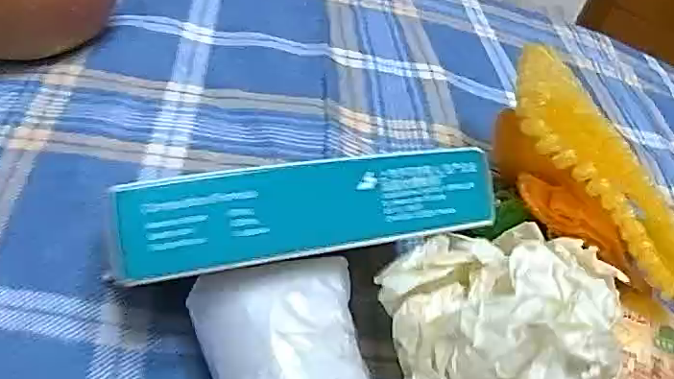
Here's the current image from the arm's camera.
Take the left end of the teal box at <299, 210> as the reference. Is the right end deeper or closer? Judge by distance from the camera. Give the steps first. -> Ends: right <491, 182>; left <108, 244>
Axis, left to right (right, down, forward): x=0.90, y=-0.13, z=0.41
Result: Deeper.
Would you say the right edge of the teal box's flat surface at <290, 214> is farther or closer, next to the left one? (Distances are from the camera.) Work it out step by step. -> Normal (right, down, forward): x=0.38, y=-0.21, z=-0.90
Result: Farther.
